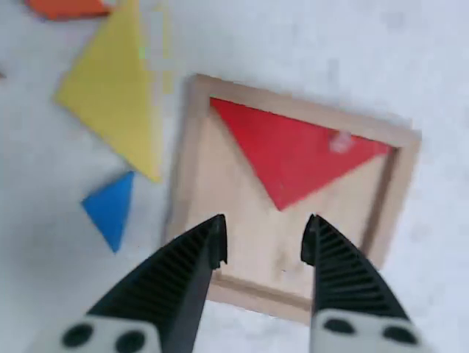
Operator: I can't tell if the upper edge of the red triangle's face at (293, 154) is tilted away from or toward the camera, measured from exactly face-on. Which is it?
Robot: Toward the camera.
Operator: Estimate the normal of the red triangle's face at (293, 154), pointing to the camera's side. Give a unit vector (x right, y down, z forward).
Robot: [-0.01, 0.24, -0.97]
